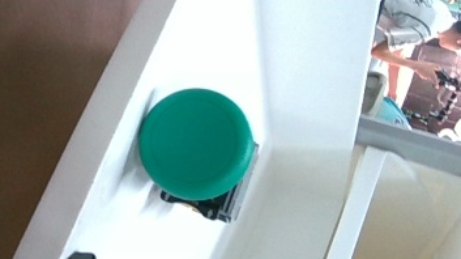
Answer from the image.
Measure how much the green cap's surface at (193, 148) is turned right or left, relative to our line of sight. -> 4° right
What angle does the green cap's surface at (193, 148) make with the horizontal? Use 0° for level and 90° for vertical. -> 72°
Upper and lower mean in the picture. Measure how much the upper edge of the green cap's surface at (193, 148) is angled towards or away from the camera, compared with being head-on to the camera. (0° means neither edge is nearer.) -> 7° away
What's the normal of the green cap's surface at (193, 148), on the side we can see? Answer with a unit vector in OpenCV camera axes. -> [0.13, -0.16, -0.98]
